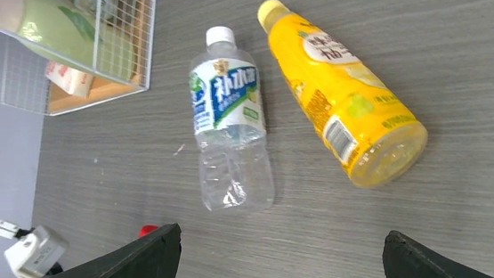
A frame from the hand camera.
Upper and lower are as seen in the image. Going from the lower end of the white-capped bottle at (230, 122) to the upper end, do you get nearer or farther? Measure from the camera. farther
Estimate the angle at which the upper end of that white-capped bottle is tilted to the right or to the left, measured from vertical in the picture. 6° left
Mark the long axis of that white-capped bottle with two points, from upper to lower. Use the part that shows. (219, 26) and (240, 210)
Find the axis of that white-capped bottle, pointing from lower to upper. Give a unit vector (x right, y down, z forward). [-0.11, -0.96, 0.27]
